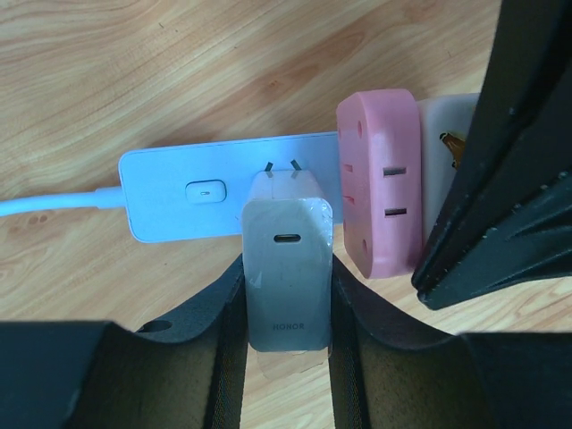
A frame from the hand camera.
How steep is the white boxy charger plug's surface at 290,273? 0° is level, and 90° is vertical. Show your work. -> Normal (right, down, forward): (0.00, 0.26, -0.97)
Up: (0.05, 0.20, -0.98)
Result: 4 degrees
